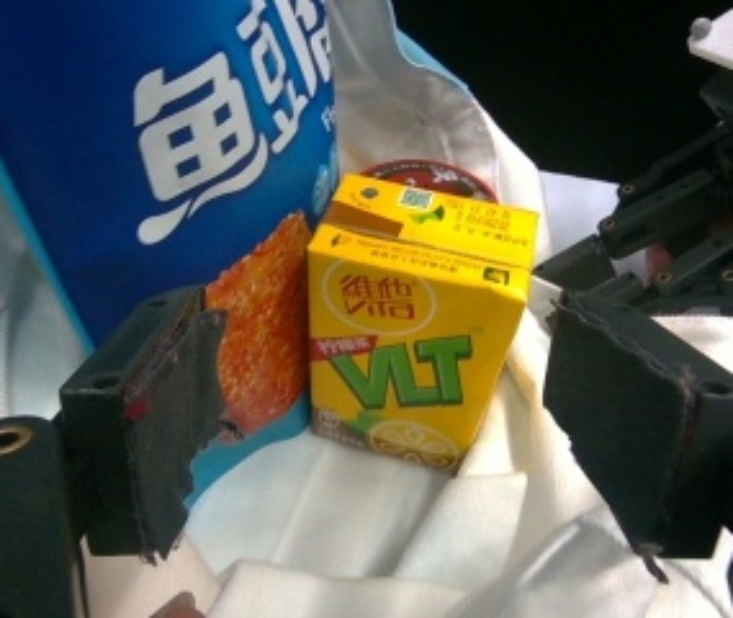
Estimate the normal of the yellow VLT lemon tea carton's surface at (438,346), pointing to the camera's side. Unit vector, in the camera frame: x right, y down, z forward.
(-0.26, 0.69, -0.68)
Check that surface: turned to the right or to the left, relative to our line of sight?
to the left
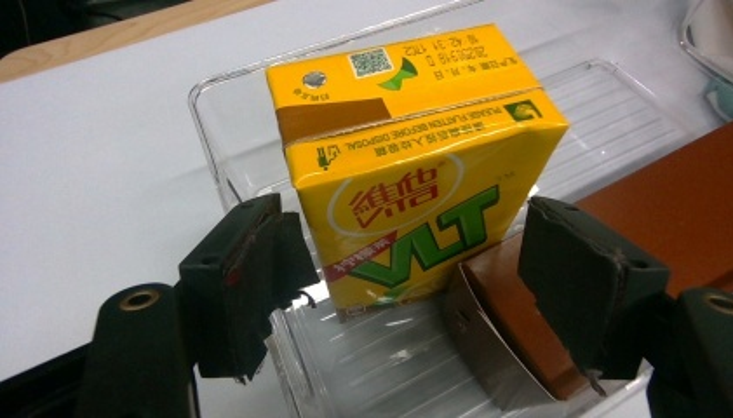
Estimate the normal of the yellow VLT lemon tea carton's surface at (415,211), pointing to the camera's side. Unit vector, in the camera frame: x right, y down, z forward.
(0.27, 0.80, -0.53)
